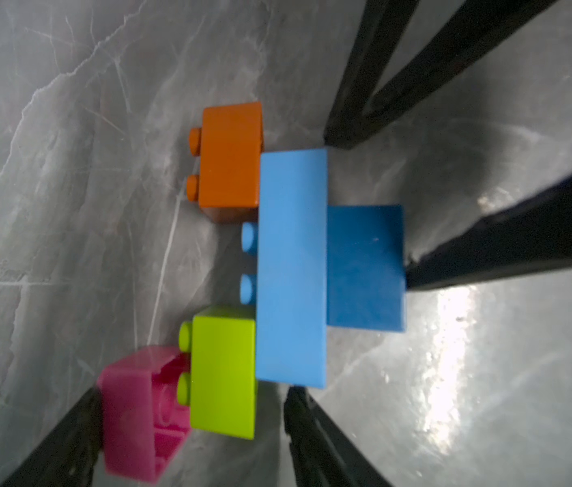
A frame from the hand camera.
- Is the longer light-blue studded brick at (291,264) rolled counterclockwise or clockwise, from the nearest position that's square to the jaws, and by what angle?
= 0°
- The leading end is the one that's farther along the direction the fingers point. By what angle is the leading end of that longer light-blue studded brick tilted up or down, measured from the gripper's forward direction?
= 56° up
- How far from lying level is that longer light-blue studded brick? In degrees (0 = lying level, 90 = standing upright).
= 2°
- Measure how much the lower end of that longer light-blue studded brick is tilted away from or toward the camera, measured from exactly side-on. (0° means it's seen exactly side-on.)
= 4° toward
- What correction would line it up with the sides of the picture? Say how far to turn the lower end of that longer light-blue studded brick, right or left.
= Turn it 2° left
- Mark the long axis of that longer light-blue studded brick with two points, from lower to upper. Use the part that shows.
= (296,384) and (287,150)
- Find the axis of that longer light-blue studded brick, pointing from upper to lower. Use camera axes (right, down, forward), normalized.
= [0.04, 0.99, -0.13]
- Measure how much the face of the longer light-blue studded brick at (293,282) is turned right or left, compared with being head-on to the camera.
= 2° right
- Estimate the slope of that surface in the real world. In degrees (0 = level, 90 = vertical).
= 1°
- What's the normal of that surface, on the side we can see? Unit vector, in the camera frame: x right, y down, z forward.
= [0.01, -0.12, -0.99]
